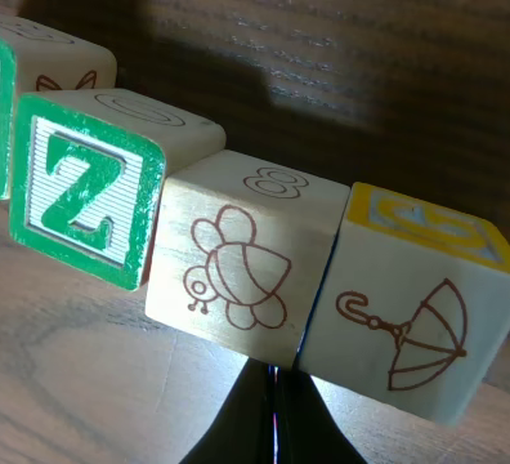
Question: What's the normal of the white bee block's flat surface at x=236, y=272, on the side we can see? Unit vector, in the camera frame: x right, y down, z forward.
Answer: [-0.27, 0.30, -0.92]

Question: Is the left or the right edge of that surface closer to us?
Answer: the right edge

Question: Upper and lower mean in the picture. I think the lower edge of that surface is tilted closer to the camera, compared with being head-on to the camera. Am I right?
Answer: no

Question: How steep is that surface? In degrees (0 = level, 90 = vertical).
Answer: 2 degrees

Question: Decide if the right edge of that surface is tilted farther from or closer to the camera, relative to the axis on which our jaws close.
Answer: closer to the camera

